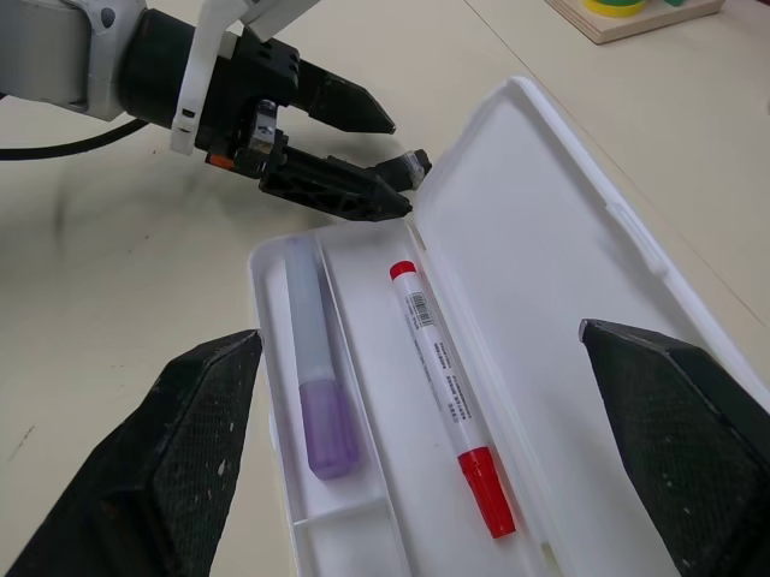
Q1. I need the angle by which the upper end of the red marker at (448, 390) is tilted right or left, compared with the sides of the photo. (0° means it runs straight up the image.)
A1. 22° left

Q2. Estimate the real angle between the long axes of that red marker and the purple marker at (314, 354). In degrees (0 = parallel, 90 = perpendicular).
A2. 7°

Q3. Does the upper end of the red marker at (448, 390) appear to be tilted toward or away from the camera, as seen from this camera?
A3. away from the camera

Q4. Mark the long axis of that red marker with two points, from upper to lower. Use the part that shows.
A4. (398, 262) and (506, 535)

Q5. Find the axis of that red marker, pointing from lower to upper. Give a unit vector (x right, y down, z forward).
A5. x=-0.28, y=-0.78, z=0.55

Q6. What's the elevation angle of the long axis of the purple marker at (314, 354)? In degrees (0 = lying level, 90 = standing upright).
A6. 8°

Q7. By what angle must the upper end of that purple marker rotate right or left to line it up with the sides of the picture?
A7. turn it 10° right

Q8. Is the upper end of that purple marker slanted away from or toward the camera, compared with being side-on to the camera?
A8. away from the camera

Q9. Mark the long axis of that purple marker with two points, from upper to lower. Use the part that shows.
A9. (295, 237) and (335, 477)

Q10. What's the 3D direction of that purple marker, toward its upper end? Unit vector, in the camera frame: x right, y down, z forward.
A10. x=-0.23, y=-0.73, z=0.64

